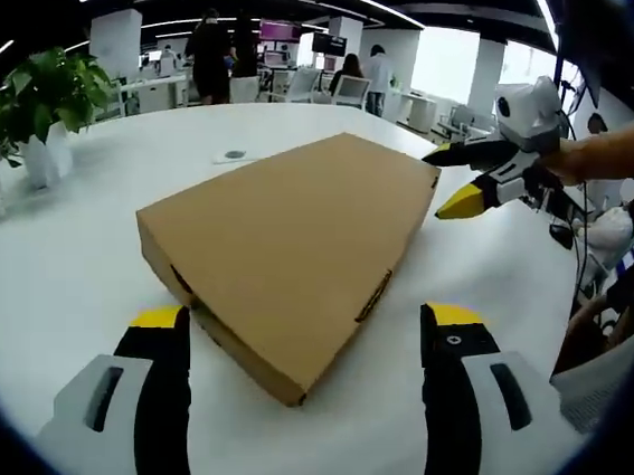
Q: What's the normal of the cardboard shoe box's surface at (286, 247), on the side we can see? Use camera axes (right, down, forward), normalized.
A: [0.15, -0.74, -0.66]
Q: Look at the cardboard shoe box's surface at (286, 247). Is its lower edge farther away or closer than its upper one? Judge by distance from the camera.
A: Closer.
